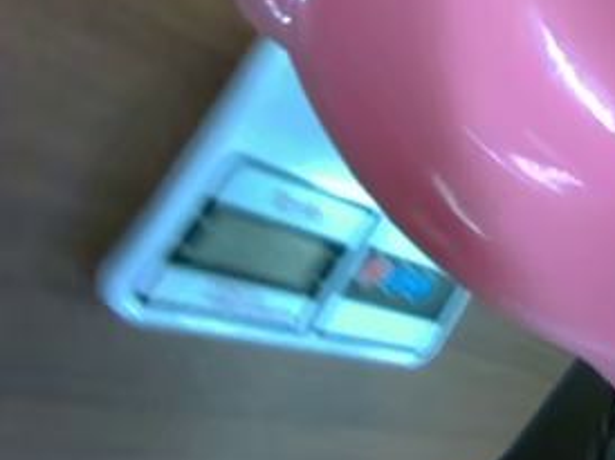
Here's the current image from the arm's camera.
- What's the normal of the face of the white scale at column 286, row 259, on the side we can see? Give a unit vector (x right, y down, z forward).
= (0.50, 0.41, -0.76)
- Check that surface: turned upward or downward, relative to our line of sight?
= Down.
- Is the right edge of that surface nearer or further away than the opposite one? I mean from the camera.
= Further away.
